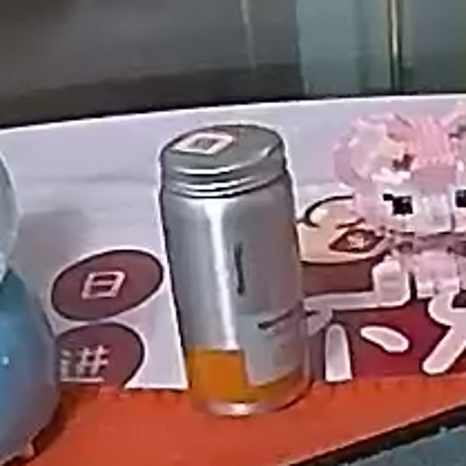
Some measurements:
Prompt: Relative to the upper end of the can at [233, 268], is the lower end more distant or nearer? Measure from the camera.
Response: More distant.

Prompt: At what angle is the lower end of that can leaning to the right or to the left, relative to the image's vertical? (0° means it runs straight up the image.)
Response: 7° right.

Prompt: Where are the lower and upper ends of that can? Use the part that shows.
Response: [252, 412] and [215, 125]

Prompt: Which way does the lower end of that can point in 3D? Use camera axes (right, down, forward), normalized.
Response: (0.12, 0.92, 0.36)

